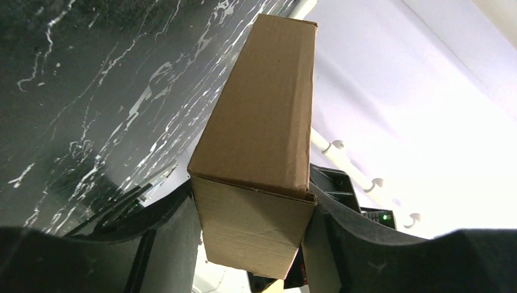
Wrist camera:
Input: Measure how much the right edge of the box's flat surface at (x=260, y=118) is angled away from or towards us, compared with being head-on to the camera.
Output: away by 8°
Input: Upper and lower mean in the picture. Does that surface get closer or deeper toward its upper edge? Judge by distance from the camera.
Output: deeper
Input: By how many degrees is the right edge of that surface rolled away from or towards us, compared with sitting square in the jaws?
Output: away by 4°
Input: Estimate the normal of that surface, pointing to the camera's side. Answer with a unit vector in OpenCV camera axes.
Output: x=0.09, y=-0.63, z=-0.77
